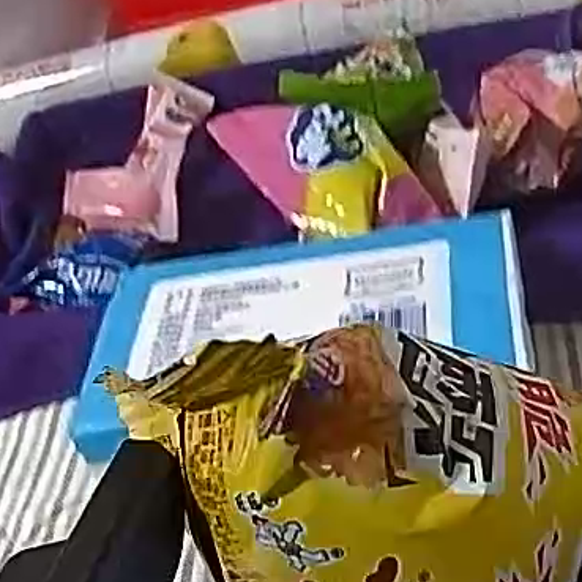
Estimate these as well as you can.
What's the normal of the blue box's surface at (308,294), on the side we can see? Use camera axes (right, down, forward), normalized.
[-0.27, -0.74, -0.61]
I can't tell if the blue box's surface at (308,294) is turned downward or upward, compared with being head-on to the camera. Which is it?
up
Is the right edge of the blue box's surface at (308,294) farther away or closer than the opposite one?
closer
